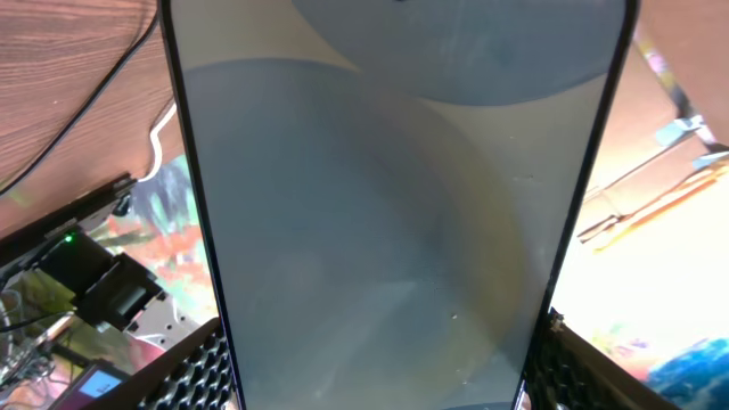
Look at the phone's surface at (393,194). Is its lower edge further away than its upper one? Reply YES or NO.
YES
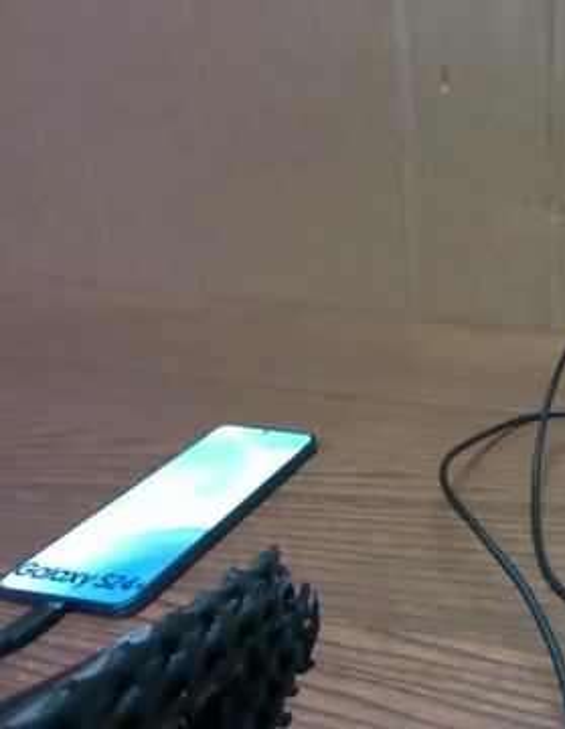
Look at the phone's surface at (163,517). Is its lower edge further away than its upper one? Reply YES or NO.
NO
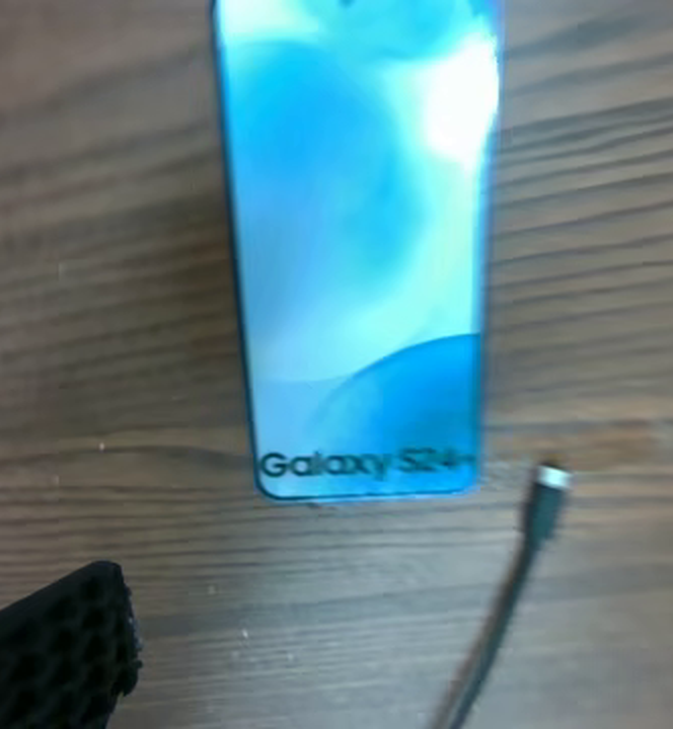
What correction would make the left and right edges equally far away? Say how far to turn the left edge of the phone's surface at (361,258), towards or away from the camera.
turn it 2° towards the camera
